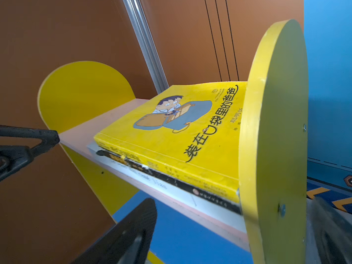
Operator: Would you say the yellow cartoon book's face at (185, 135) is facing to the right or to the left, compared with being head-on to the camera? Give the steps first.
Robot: Normal (right, down, forward): [-0.39, -0.78, -0.49]
Result: Left.
